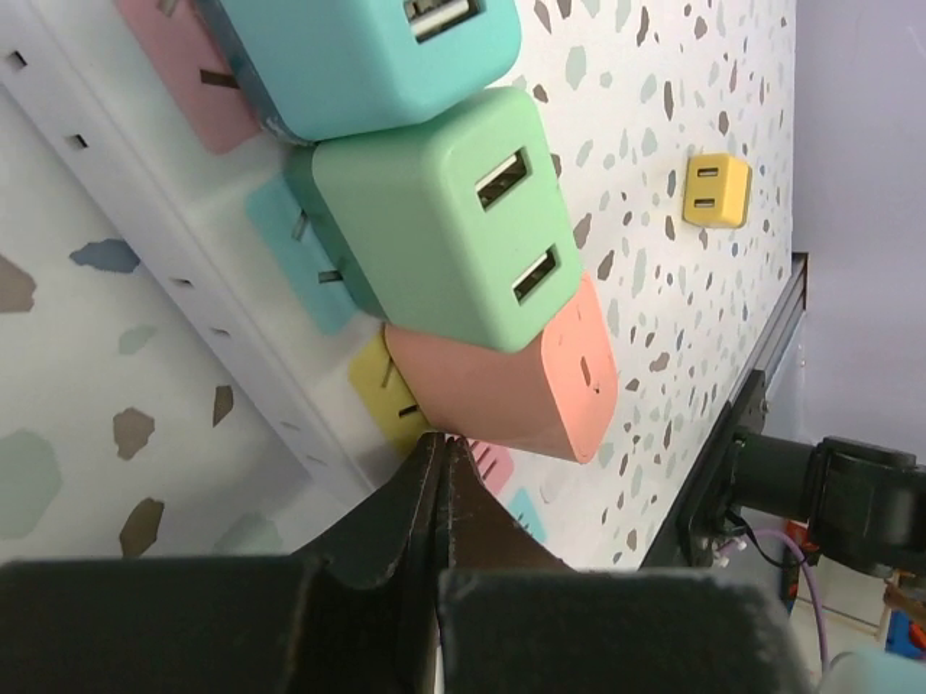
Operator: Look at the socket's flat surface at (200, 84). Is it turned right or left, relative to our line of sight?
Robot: right
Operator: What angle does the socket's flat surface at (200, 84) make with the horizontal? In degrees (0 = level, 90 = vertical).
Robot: 3 degrees
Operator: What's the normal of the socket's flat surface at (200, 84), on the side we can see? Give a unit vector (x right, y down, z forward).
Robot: [0.71, 0.15, -0.68]
